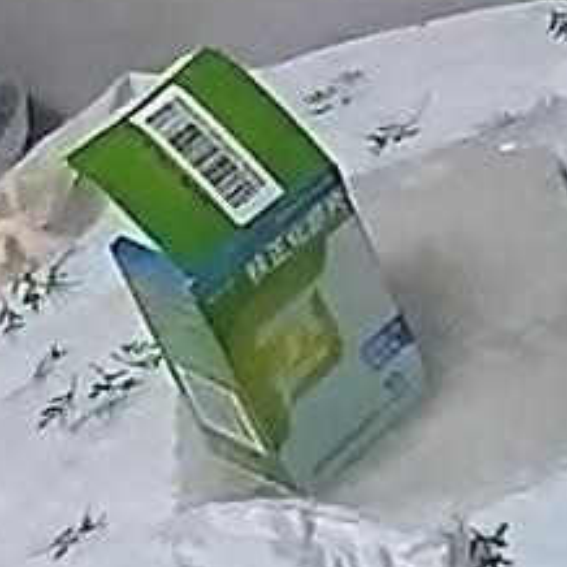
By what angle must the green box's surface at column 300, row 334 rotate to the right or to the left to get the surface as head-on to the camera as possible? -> turn it 36° left
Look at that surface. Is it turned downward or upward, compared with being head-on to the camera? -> down
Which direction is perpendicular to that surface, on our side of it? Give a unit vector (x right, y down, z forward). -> [0.57, 0.18, -0.80]
